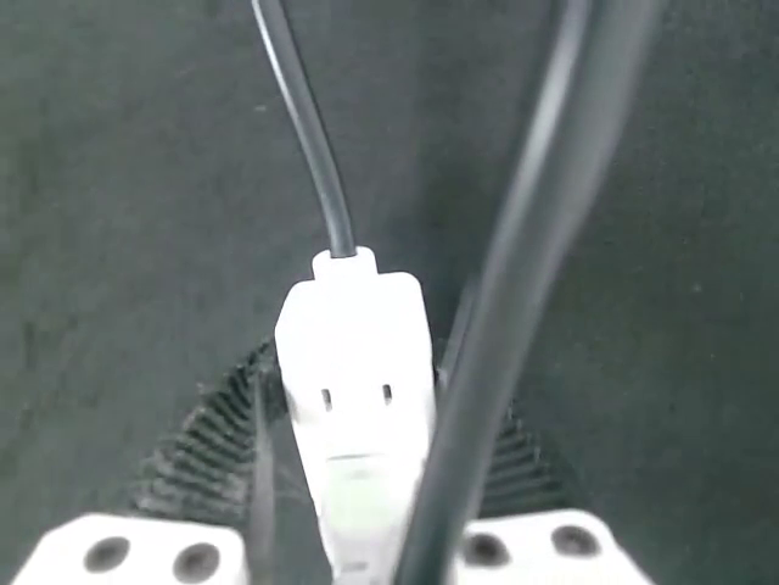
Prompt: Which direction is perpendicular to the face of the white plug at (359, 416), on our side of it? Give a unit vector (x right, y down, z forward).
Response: (-0.07, 0.10, -0.99)

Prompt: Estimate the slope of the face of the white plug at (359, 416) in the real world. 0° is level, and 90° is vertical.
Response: 5°

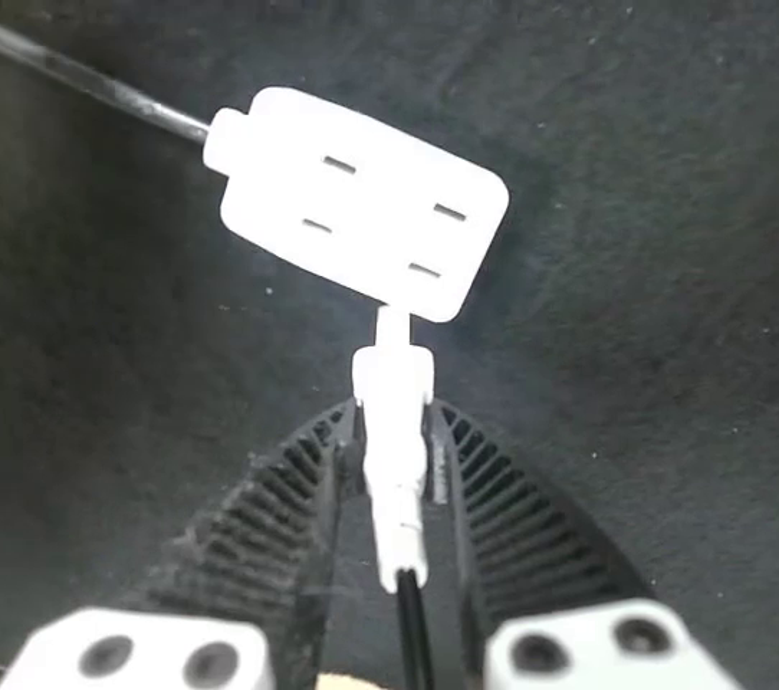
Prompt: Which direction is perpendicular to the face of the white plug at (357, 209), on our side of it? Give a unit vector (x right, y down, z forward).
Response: (-0.13, 0.31, -0.94)

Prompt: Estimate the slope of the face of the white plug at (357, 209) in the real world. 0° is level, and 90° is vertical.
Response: 8°

